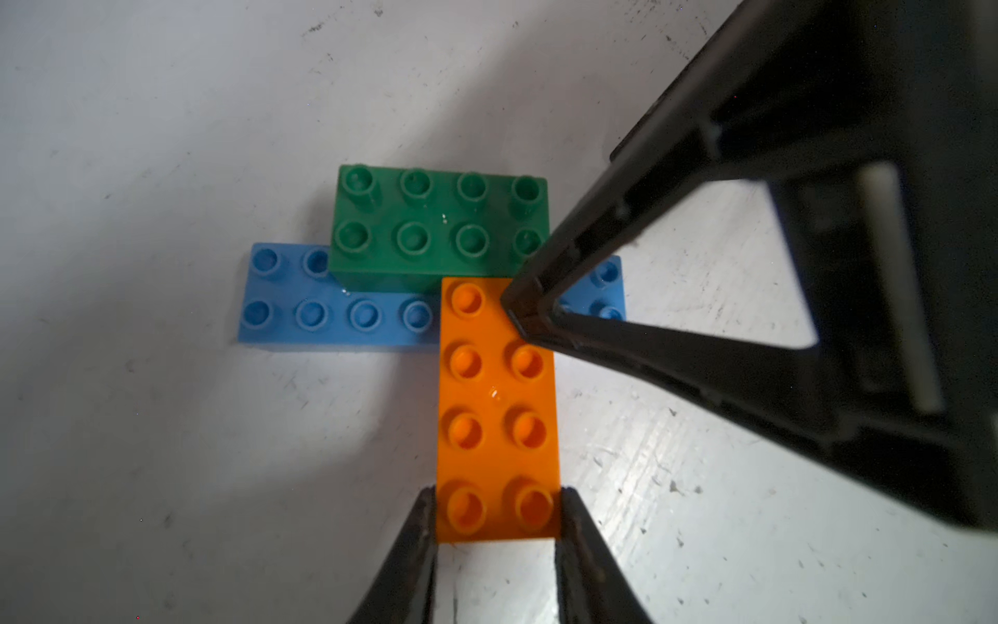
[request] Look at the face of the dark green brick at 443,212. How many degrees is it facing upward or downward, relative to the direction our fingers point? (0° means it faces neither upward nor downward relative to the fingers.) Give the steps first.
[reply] Normal (right, down, forward): [0.11, -0.21, -0.97]
Fingers: [-0.01, -0.47, 0.88]
Result: 40 degrees upward.
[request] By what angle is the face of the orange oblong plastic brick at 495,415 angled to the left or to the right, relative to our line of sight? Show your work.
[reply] Normal (right, down, forward): [0.13, -0.26, -0.96]
Result: 7 degrees to the right.
